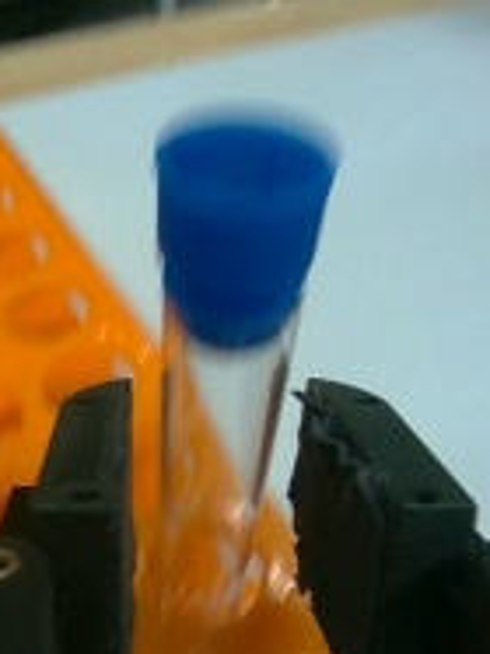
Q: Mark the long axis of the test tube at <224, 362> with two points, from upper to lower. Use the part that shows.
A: <243, 111> and <205, 600>
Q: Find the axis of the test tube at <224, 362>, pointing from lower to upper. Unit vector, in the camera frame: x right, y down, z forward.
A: [0.07, -0.75, -0.65]
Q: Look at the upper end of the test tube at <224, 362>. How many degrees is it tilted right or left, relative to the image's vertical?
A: 4° right.
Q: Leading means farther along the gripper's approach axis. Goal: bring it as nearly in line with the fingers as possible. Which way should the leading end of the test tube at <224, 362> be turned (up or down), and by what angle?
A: Turn it 59° up.
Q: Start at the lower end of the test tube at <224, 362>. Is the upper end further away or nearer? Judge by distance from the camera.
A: Nearer.
